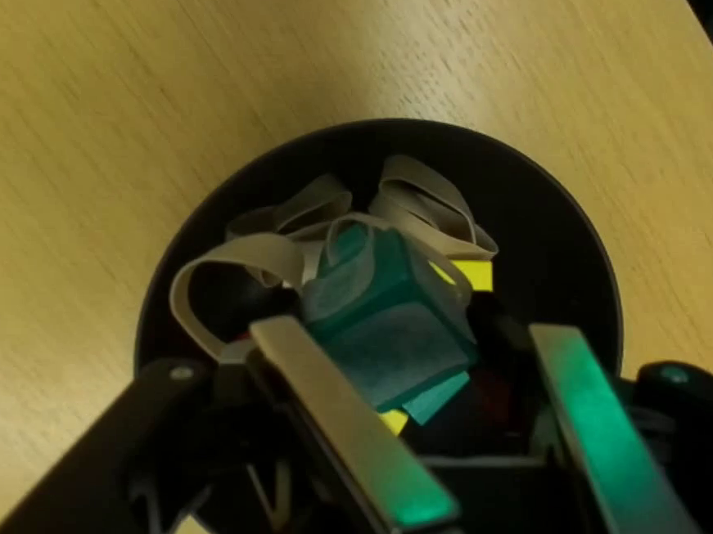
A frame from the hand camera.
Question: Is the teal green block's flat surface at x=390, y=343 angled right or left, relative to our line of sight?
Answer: right

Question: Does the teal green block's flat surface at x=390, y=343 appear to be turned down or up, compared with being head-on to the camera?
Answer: down

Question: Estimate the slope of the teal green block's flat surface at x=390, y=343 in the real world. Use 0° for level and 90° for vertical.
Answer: 13°

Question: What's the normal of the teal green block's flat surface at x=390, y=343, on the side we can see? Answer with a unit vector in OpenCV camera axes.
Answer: [0.13, 0.42, -0.90]

